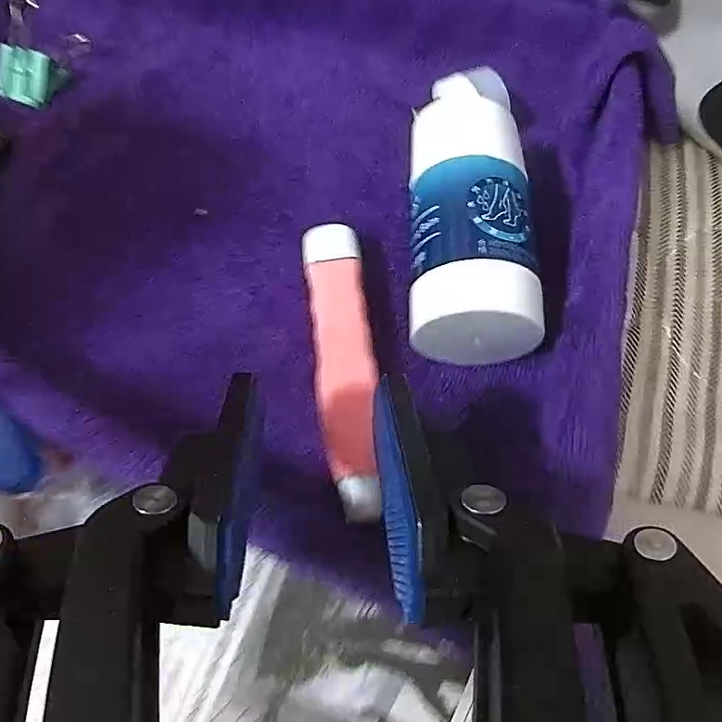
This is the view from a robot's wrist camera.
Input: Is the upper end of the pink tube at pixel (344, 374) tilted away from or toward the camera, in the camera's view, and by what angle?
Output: Away from the camera by 22 degrees.
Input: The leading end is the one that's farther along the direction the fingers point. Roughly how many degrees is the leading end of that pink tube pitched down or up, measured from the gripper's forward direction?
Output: Up by 42 degrees.
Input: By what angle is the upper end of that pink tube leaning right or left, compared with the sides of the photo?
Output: Left by 6 degrees.
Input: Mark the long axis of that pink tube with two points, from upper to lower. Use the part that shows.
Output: (328, 224) and (360, 523)
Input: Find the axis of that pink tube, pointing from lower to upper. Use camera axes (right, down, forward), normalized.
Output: (-0.11, -0.92, 0.37)
